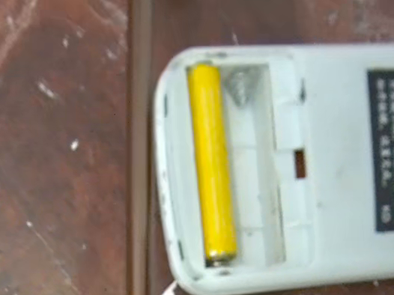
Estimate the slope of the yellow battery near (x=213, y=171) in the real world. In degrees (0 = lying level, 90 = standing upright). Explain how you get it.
Ends: upper (x=203, y=63); lower (x=222, y=264)
Axis, lower to upper (right, down, forward): [-0.14, -0.93, 0.34]
Up: [0.32, -0.30, -0.90]
Result: 4°
